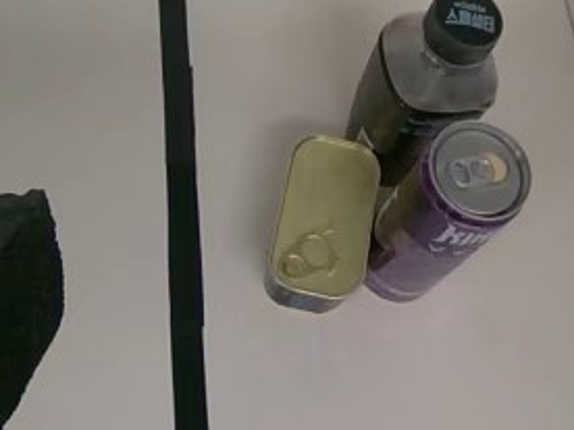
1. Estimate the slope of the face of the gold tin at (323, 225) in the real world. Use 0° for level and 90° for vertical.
3°.
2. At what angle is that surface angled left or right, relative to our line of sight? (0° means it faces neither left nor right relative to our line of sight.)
10° right.
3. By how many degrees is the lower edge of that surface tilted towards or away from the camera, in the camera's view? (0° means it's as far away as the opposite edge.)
18° towards the camera.
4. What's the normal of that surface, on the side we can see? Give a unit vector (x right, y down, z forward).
(0.12, -0.32, -0.94)
